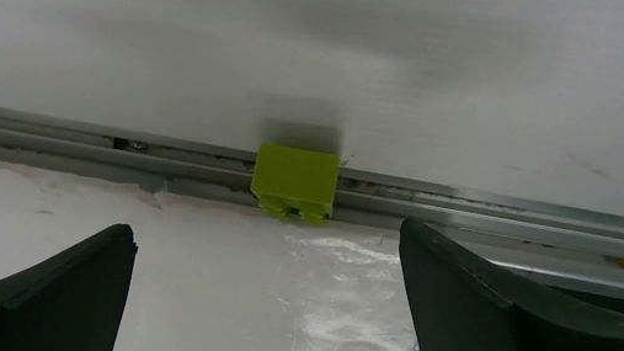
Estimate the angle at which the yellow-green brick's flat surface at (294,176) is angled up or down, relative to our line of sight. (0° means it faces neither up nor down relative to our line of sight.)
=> 7° up
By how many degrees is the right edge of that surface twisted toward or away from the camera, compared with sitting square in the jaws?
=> 5° toward the camera
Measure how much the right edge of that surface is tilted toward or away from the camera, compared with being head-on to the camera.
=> 4° toward the camera
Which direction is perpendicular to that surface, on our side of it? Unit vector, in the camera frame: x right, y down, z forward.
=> x=-0.04, y=-0.13, z=-0.99
